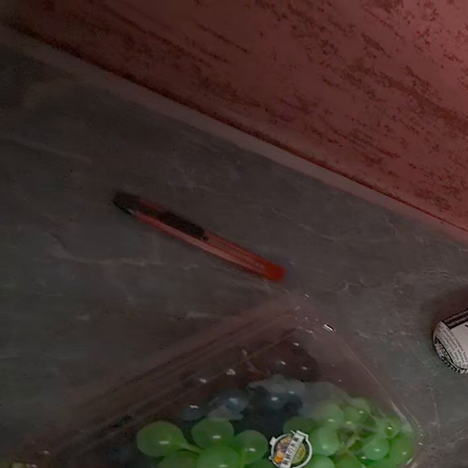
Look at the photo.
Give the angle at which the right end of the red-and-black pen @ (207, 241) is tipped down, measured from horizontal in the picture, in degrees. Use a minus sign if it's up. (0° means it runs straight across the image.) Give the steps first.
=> Ends: right (283, 277); left (114, 196)
Result: 26
